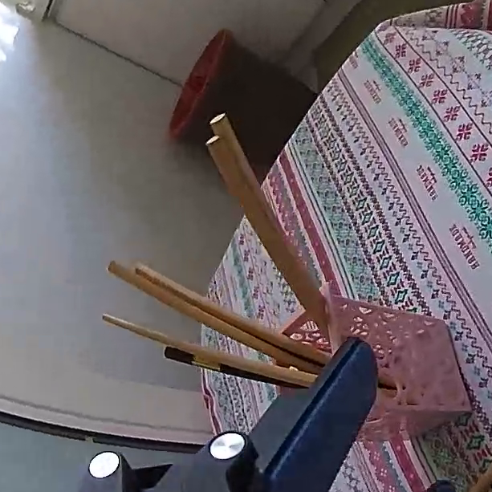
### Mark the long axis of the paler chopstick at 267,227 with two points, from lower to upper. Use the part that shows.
332,329 and 211,119

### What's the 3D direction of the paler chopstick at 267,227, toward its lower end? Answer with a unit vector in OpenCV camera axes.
[0.50, 0.75, 0.43]

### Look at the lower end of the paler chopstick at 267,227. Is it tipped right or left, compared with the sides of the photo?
right

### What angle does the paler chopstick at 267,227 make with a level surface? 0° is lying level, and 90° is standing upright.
52 deg

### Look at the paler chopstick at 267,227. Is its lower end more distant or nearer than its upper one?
more distant

